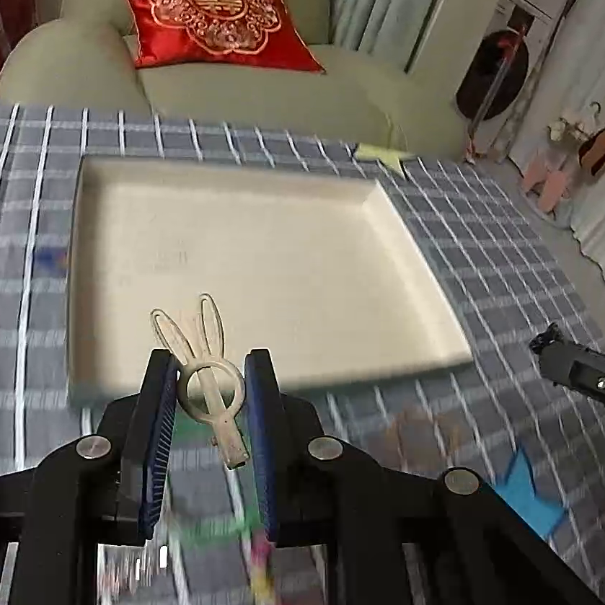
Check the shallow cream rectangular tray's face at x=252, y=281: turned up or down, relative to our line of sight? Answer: Up
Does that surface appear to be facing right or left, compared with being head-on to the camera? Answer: Right
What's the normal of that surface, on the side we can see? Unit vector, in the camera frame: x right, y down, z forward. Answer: x=0.36, y=-0.60, z=-0.71
